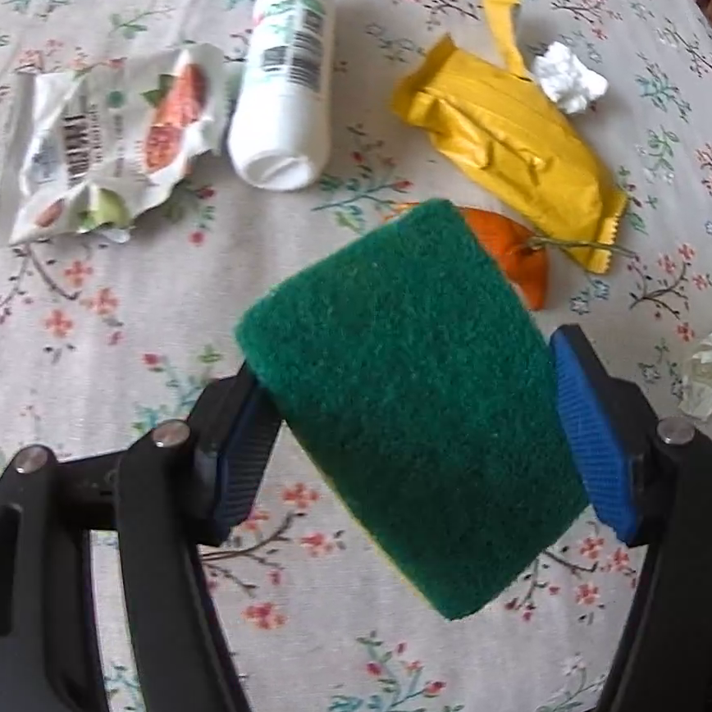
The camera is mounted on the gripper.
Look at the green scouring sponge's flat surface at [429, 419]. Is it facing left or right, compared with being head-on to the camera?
Right.

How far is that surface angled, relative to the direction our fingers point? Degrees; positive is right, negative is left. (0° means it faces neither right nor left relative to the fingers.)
19

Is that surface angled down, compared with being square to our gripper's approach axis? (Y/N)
N

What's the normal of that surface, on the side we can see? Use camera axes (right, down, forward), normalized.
(0.17, -0.07, -0.98)

